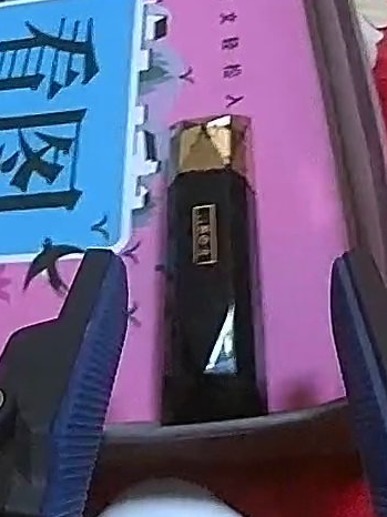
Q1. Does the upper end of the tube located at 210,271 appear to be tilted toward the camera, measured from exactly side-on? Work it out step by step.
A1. Ends: upper 209,116; lower 213,426
Axis, lower to upper (right, down, forward): [0.00, -0.90, 0.43]
Result: No

